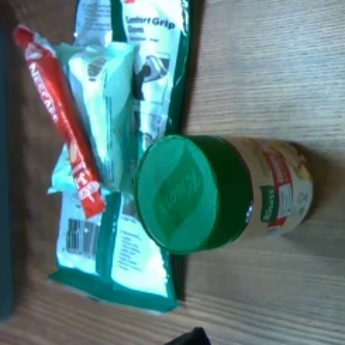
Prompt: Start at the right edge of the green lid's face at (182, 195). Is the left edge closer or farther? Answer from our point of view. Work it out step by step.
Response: Normal (right, down, forward): (-0.79, 0.03, -0.61)
Result: farther

